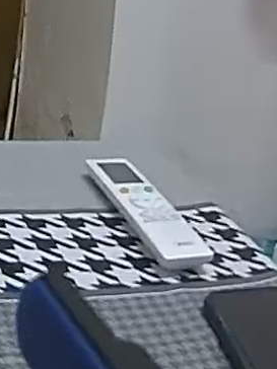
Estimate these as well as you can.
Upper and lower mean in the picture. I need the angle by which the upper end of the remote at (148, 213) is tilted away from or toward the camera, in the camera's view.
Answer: 50 deg away
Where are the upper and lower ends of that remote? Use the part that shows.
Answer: (95, 153) and (199, 273)
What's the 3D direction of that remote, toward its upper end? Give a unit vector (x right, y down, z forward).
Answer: [-0.44, -0.43, 0.79]
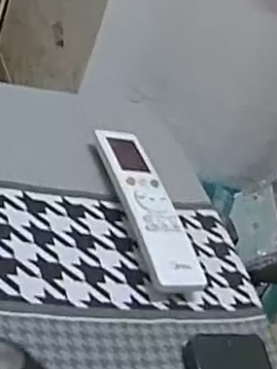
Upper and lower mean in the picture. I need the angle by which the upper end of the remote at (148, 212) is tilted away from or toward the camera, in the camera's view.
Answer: 43 deg away
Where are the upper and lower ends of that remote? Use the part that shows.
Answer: (109, 122) and (180, 304)
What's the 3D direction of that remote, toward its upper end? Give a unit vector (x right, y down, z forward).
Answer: [-0.32, -0.64, 0.70]
